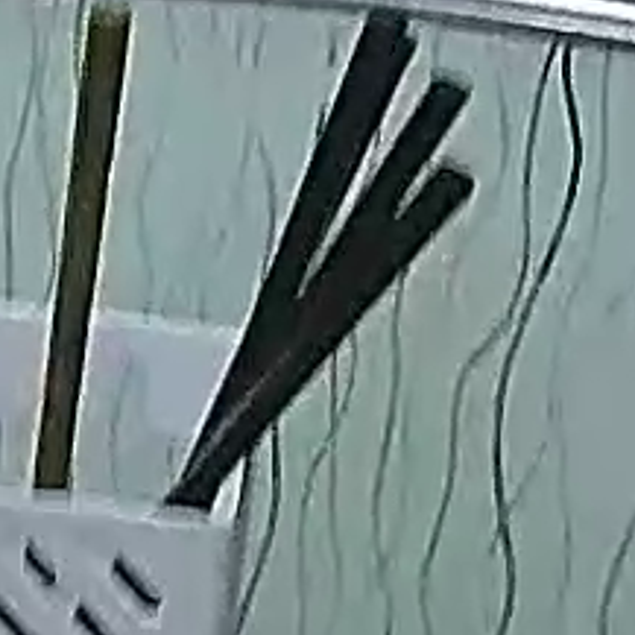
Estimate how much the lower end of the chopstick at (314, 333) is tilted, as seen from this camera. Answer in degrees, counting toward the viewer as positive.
-37
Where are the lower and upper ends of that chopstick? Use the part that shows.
(169, 505) and (460, 164)
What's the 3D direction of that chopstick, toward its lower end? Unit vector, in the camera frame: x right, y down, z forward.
[-0.52, 0.62, 0.59]
